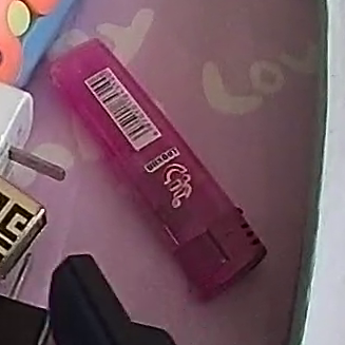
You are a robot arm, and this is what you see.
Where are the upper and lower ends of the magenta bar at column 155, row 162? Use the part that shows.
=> column 70, row 47 and column 235, row 280
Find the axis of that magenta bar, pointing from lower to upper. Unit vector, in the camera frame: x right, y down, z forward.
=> (-0.57, -0.76, 0.32)
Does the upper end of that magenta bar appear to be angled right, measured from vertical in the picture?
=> No
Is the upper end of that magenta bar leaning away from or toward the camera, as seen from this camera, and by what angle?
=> Away from the camera by 21 deg
